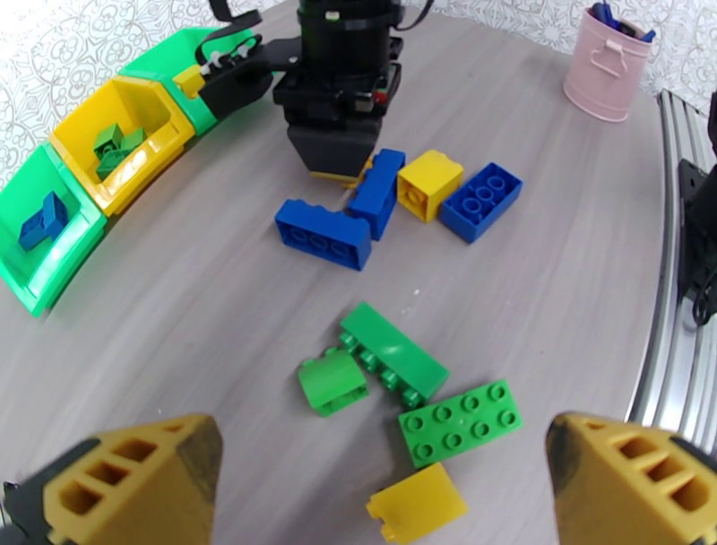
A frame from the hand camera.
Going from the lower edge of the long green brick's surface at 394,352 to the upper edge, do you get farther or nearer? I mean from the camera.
Farther
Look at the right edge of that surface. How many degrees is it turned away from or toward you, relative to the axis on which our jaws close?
Toward by 4 deg
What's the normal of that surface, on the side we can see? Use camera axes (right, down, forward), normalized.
[-0.10, -0.48, -0.87]
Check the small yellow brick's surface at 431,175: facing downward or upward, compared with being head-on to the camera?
Up
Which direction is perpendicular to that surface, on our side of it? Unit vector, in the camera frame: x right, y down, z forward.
[-0.07, -0.47, -0.88]
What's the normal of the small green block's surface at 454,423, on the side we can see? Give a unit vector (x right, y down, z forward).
[-0.09, -0.51, -0.86]
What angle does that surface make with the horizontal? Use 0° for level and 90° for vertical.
1 deg
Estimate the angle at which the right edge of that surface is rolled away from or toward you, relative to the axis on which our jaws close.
Toward by 4 deg
